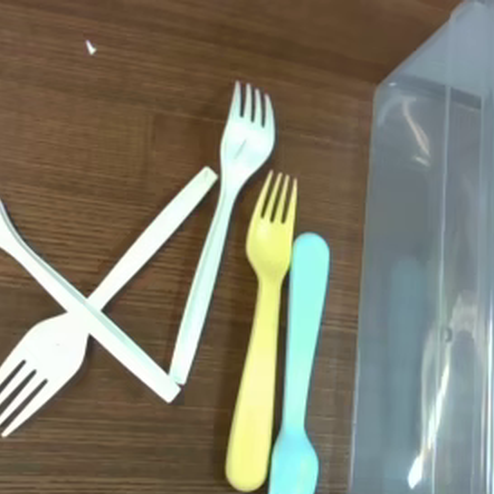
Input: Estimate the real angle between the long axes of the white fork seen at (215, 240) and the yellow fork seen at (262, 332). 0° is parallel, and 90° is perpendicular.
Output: 10 degrees
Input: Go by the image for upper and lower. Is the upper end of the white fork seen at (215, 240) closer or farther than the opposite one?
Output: farther
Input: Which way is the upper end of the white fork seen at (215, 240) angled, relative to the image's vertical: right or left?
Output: right
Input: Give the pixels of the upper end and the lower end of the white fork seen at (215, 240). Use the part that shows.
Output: (260, 88) and (174, 382)
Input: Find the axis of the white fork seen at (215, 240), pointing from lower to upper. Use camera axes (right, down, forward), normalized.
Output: [0.25, -0.91, 0.32]
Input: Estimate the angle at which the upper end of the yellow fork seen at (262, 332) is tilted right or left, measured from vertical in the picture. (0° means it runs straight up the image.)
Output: 6 degrees right
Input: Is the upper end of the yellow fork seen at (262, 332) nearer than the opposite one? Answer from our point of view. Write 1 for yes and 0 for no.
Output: 0
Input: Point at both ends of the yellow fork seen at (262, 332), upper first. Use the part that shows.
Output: (278, 173) and (246, 491)
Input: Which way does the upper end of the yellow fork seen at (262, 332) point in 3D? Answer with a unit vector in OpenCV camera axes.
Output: [0.09, -0.93, 0.36]
